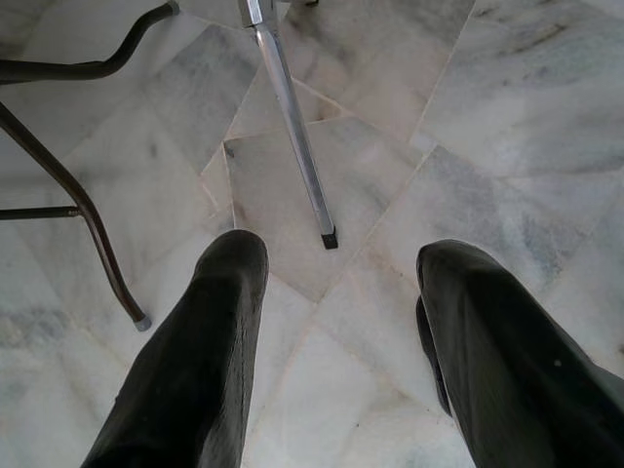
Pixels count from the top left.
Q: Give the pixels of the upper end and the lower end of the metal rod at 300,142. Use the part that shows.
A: 263,22 and 334,248
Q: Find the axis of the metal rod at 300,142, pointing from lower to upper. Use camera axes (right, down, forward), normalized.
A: [-0.22, -0.58, -0.79]
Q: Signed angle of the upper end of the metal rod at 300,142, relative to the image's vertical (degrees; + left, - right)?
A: 17
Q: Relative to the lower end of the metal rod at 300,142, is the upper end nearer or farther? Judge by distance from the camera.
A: Nearer
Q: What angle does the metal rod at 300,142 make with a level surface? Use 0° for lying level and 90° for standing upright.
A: 62°
